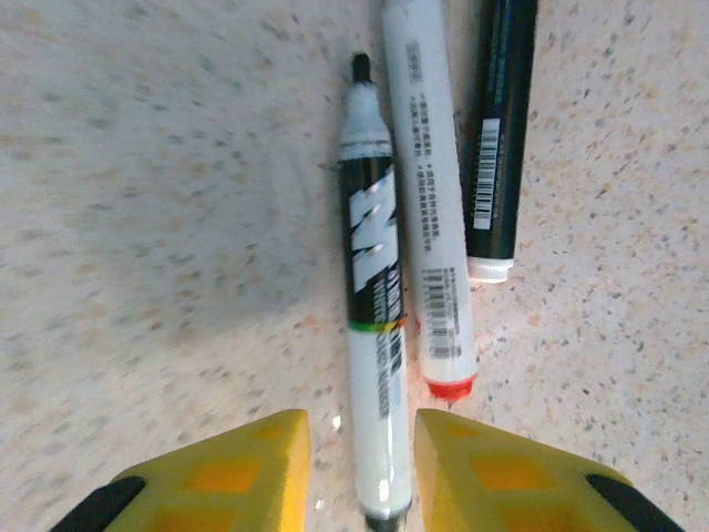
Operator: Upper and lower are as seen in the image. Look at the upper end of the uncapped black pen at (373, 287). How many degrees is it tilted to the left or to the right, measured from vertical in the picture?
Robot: 3° left.
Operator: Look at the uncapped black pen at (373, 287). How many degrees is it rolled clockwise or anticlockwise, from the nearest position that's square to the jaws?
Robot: 3° anticlockwise.
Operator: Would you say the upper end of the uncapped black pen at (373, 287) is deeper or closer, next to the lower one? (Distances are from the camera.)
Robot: Closer.
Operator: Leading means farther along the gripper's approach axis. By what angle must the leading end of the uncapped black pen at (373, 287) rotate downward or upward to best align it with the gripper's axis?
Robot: Turn it 73° down.
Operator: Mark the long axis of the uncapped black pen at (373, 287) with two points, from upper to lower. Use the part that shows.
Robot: (359, 52) and (387, 531)
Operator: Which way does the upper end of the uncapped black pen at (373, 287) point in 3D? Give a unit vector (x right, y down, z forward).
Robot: (-0.06, -0.99, -0.15)
